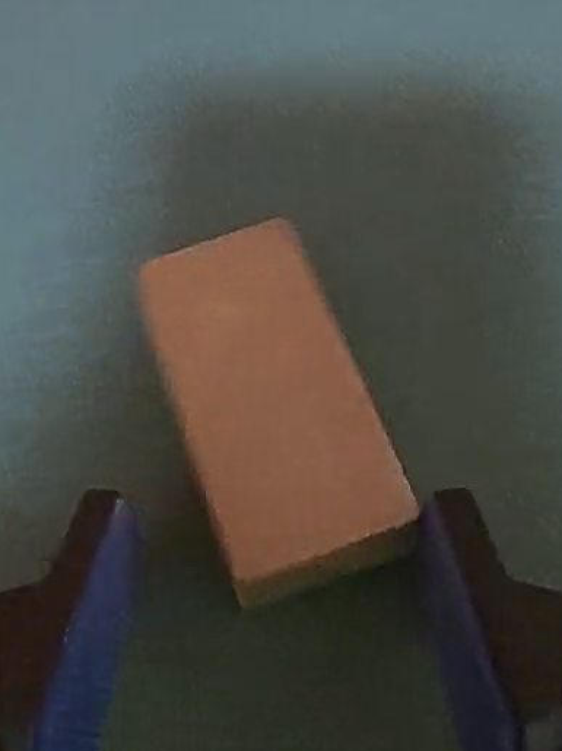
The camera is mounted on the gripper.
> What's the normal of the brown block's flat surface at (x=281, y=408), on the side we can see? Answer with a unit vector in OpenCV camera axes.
x=-0.13, y=-0.57, z=-0.81
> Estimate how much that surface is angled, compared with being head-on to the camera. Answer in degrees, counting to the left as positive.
9
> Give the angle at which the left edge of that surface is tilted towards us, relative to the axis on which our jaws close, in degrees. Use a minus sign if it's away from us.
-8
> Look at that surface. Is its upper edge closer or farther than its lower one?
farther
